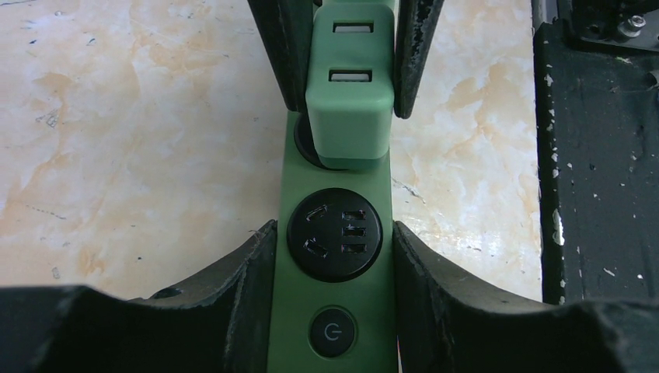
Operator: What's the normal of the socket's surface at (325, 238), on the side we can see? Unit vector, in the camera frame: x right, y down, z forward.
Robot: (-0.03, -0.41, -0.91)
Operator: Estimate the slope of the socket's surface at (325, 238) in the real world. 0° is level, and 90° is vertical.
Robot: 3°
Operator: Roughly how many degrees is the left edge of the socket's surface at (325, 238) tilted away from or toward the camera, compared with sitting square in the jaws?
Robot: 1° away from the camera
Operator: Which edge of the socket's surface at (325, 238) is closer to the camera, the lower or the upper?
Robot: The lower edge
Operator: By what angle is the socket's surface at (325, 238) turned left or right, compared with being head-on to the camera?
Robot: 2° left
